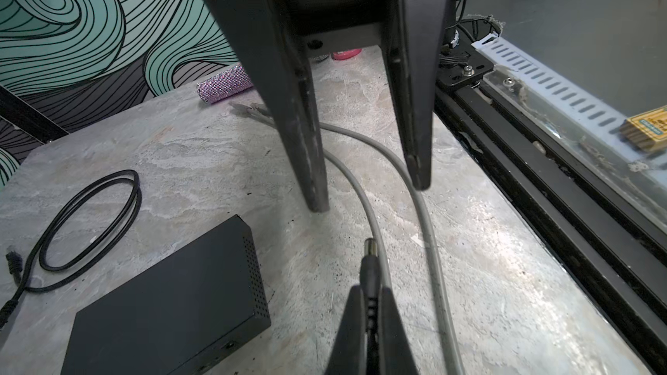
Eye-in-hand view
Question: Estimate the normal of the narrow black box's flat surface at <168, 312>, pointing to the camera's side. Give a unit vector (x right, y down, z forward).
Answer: [-0.33, -0.54, -0.77]

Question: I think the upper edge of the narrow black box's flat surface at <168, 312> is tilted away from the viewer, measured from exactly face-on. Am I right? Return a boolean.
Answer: True

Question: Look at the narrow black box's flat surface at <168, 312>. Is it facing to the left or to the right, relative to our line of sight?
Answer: Left.

